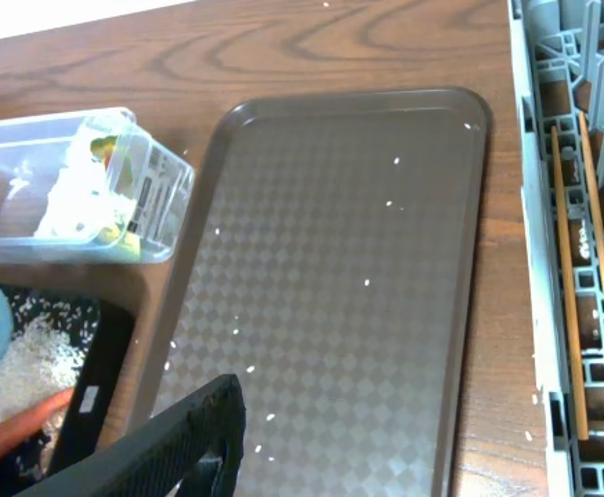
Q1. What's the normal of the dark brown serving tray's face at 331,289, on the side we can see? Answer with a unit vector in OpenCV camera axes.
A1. [-0.50, -0.31, -0.81]

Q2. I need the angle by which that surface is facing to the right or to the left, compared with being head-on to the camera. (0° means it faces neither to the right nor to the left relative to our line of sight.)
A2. Left by 28 degrees.

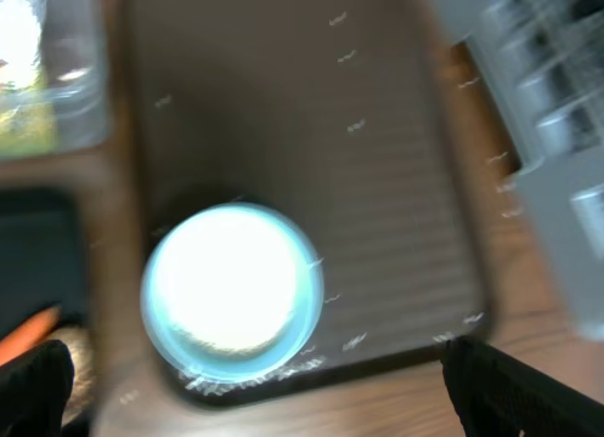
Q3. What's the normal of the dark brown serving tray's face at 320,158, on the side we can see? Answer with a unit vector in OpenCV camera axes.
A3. [0.27, -0.23, -0.94]

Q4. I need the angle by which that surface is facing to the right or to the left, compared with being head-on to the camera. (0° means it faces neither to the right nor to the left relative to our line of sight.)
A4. Right by 19 degrees.

